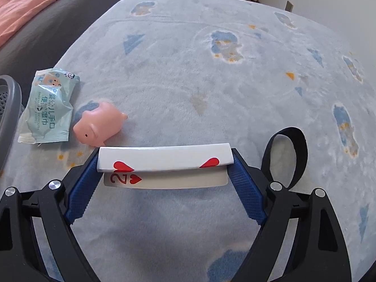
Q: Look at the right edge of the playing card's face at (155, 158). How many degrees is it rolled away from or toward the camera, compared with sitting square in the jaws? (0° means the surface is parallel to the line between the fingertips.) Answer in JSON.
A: {"direction": "away", "degrees": 2}
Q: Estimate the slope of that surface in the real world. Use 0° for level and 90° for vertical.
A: 5°
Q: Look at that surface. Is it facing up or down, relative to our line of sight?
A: up
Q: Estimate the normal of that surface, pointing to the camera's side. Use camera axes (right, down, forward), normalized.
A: [0.14, -0.42, -0.90]
